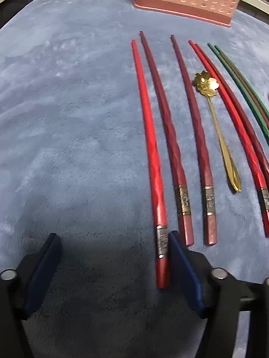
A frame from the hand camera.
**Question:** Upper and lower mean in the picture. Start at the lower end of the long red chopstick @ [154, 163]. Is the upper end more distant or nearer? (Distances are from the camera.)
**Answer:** more distant

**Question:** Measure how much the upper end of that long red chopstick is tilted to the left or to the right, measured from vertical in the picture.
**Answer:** left by 7 degrees

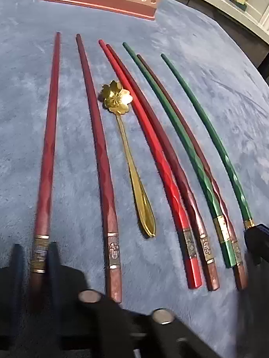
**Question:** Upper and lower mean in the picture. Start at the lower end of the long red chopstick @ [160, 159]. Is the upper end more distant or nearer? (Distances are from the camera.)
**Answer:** more distant

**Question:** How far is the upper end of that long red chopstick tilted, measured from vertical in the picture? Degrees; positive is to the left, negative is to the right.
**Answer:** 21

